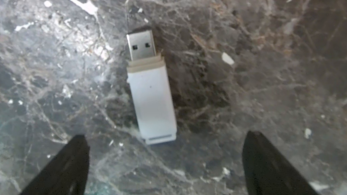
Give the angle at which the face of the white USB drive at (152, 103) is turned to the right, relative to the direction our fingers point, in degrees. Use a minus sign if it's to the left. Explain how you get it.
Normal (right, down, forward): x=0.02, y=0.47, z=-0.88
Fingers: x=-0.01, y=-0.71, z=0.71
Result: 0

